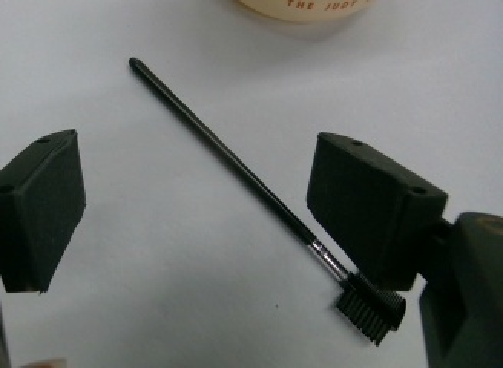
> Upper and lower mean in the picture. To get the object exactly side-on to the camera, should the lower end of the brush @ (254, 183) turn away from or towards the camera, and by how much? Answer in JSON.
{"turn": "towards", "degrees": 4}
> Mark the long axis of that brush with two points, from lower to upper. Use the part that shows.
(397, 329) and (131, 58)
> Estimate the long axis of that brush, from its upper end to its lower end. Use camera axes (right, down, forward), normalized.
x=0.69, y=0.72, z=0.06
